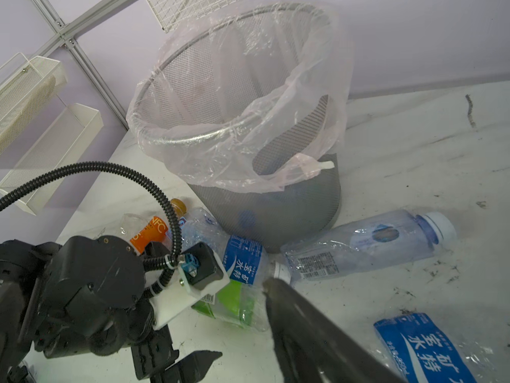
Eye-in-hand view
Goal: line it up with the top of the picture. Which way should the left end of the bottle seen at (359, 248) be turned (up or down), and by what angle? Turn it up by 15 degrees
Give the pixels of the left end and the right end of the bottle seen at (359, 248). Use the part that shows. (288, 267) and (452, 224)
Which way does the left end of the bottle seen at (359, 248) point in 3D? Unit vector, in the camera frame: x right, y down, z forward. x=-0.92, y=0.38, z=0.03
